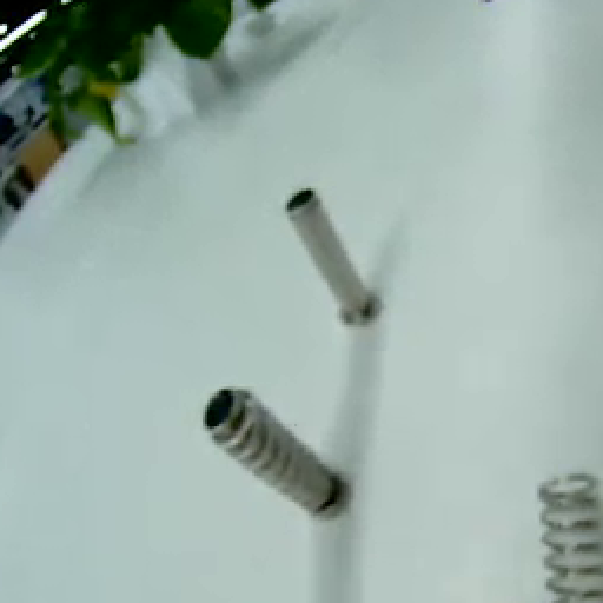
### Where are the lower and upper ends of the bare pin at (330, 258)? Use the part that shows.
(367, 323) and (296, 192)

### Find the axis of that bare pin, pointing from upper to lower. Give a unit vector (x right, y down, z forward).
(0.46, 0.63, 0.63)

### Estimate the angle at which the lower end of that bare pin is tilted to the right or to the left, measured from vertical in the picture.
right by 29 degrees

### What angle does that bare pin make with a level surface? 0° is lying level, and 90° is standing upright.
88 degrees

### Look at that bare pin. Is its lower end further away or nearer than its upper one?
further away

